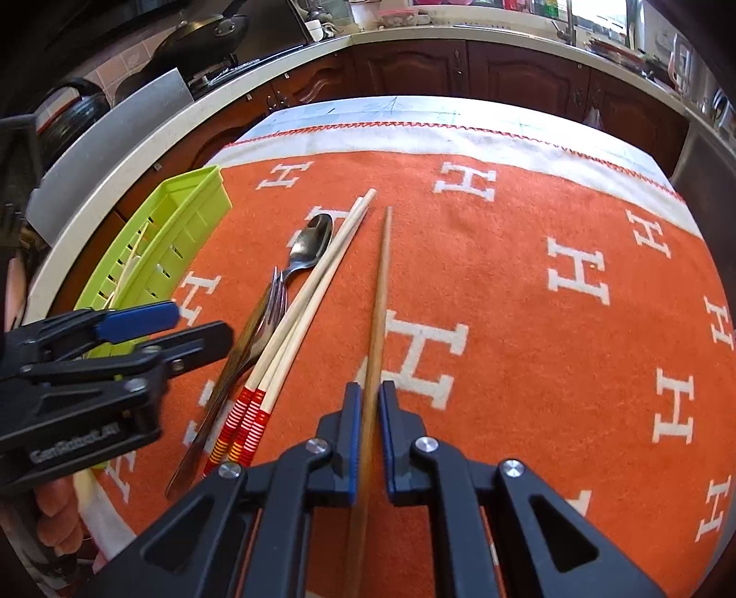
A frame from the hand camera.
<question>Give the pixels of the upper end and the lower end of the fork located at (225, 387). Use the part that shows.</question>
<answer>(290, 278) and (173, 501)</answer>
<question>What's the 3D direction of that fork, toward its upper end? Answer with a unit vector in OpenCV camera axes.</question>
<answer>(0.47, -0.82, 0.33)</answer>
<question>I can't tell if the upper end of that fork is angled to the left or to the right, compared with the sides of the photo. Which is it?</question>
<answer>To the right.</answer>
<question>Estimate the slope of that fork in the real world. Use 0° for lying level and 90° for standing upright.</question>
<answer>5 degrees.</answer>
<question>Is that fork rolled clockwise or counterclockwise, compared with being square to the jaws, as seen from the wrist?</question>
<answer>Clockwise.</answer>
